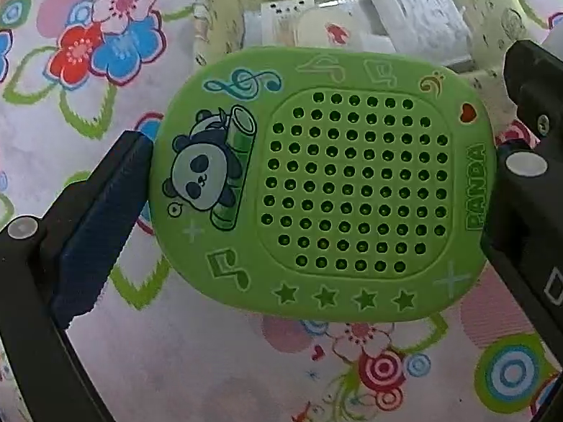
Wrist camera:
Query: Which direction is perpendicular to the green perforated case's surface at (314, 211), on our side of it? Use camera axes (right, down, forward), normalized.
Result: (-0.10, -0.08, -0.99)
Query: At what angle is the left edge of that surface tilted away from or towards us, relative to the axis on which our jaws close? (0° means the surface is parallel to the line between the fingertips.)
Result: Away by 1°
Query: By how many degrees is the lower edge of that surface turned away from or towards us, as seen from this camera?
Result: Towards by 4°
